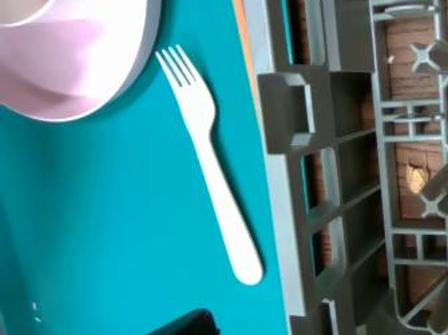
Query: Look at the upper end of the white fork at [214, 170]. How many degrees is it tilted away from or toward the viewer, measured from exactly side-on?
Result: 2 degrees toward
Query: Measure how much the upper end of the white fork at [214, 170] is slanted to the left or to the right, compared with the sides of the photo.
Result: 18 degrees left
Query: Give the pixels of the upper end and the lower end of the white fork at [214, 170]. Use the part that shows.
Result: [174, 46] and [251, 285]
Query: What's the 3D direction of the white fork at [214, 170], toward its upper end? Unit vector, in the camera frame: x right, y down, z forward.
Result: x=-0.28, y=-0.96, z=-0.03
